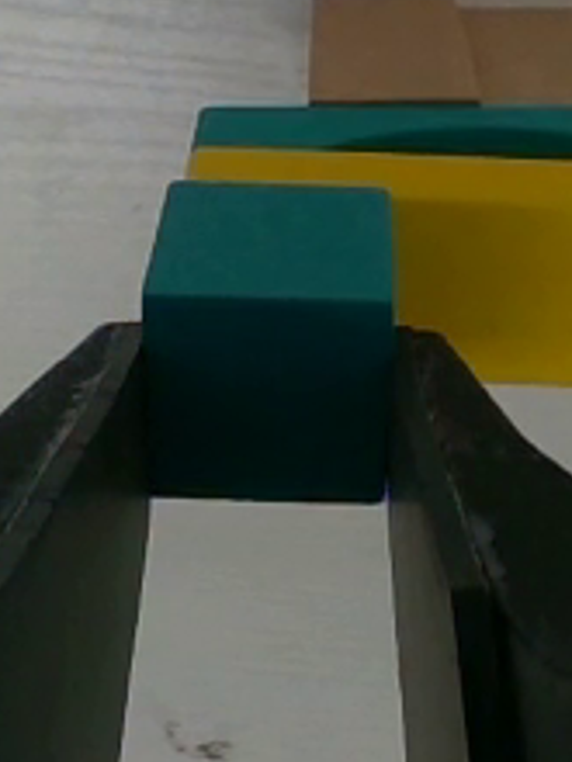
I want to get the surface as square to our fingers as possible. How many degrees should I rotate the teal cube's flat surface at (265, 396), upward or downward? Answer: turn it 29 degrees downward
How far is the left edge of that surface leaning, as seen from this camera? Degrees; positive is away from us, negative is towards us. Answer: 3
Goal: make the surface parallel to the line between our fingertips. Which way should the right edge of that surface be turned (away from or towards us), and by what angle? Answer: turn it 1 degree away from us
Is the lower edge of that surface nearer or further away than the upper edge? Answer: further away
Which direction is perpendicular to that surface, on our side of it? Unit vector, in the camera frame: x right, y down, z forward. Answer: x=-0.04, y=0.49, z=-0.87
